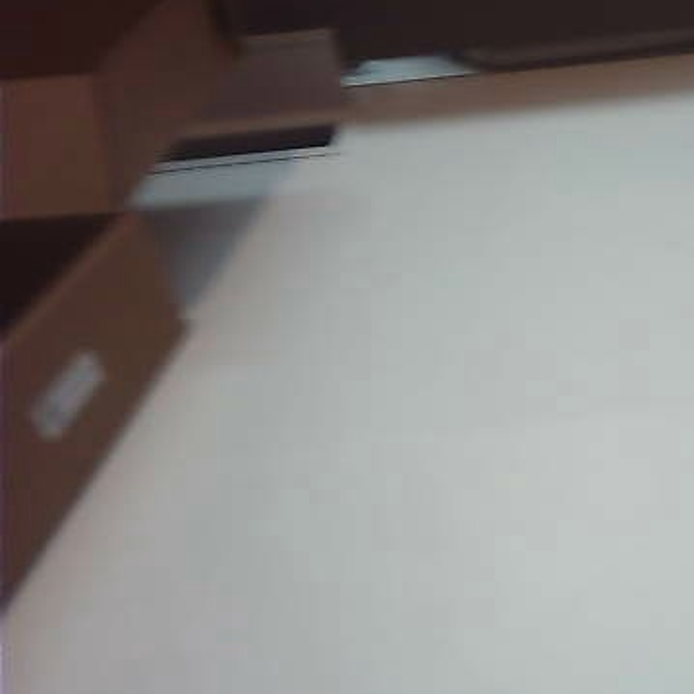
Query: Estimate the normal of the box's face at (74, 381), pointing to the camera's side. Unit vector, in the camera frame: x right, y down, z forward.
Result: x=0.95, y=-0.08, z=-0.29
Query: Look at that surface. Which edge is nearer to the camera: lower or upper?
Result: Lower
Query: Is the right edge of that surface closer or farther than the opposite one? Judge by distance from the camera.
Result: Farther
